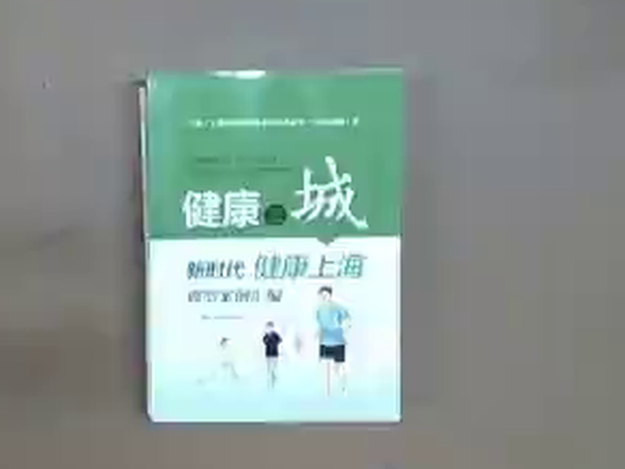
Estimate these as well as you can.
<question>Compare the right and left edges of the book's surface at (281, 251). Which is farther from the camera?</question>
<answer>right</answer>
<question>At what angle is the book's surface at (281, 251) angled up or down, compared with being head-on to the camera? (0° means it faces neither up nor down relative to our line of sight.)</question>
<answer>down by 8 degrees</answer>
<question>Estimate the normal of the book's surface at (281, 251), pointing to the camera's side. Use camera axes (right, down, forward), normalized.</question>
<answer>(0.19, 0.12, -0.97)</answer>
